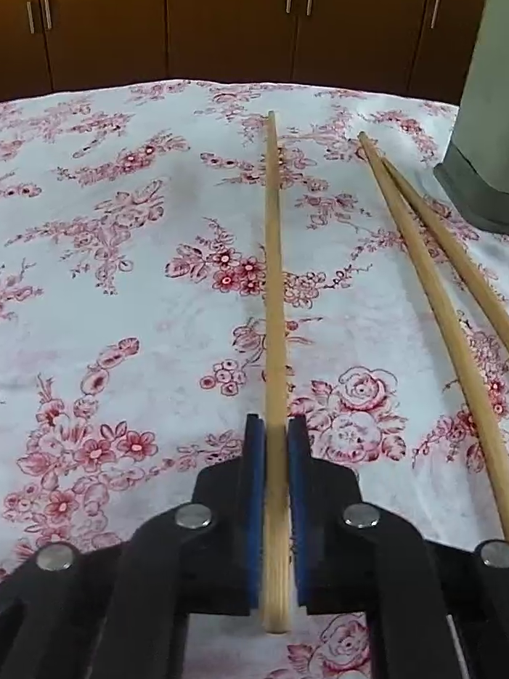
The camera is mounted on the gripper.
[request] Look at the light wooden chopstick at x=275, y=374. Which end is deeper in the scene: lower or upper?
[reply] upper
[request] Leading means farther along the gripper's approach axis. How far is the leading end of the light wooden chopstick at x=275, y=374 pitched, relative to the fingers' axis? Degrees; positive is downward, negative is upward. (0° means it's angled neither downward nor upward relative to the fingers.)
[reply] -35
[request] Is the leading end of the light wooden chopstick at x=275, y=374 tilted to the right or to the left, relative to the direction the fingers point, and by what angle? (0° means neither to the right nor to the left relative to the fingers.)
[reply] 1 deg left
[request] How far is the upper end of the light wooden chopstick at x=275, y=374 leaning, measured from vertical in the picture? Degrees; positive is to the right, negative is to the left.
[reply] -1
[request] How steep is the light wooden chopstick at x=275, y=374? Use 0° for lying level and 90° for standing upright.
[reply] 1 deg
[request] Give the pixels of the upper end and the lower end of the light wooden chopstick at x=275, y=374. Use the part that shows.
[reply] x=271, y=112 and x=281, y=634
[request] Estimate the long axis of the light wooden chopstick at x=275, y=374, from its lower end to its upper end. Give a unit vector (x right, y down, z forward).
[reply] [0.01, -0.79, 0.61]
